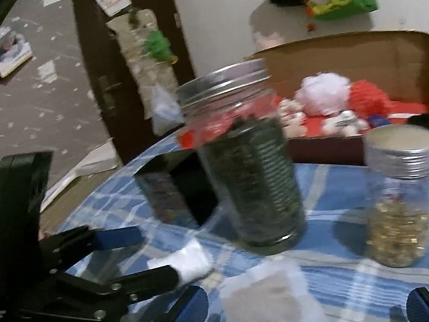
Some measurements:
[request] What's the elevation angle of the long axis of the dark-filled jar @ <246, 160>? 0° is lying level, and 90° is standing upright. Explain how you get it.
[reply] Ends: upper <216, 70>; lower <281, 250>
Axis, lower to upper (right, down, forward): (-0.38, -0.87, -0.30)
Up: (-0.38, -0.86, -0.34)
Result: 87 deg
